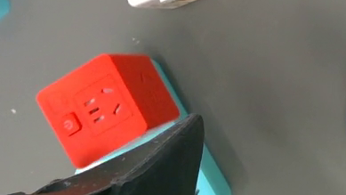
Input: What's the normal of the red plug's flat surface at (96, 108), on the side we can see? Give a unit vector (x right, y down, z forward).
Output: x=-0.37, y=0.11, z=-0.92
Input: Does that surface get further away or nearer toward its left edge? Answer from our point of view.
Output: Further away.
